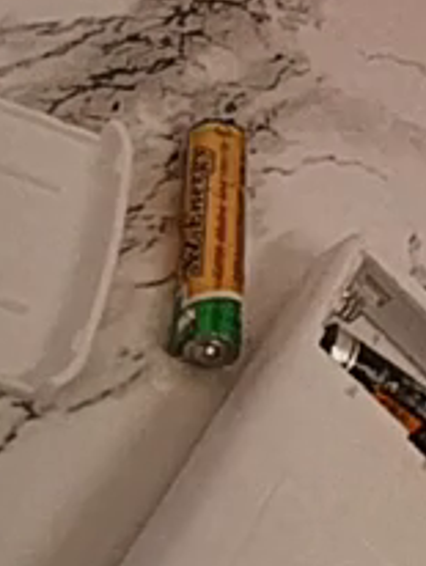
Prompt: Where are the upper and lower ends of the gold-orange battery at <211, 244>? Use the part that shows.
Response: <211, 122> and <209, 366>

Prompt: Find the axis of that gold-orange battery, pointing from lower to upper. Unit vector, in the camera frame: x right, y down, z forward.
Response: [0.02, -0.84, 0.54]

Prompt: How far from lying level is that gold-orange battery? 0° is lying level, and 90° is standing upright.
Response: 1 degree

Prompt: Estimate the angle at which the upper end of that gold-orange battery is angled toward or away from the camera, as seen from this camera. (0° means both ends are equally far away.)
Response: 36 degrees away from the camera

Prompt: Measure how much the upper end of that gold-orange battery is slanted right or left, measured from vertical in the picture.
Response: 0 degrees

